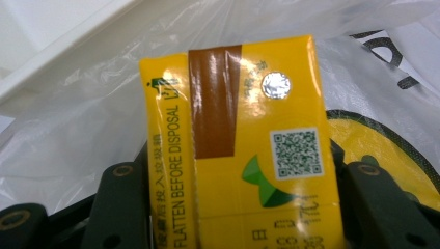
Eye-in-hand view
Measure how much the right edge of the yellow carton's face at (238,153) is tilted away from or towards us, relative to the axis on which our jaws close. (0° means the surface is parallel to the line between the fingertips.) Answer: 4 deg towards
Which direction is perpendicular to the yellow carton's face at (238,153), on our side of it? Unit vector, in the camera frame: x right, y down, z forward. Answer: x=-0.06, y=-0.08, z=-0.99
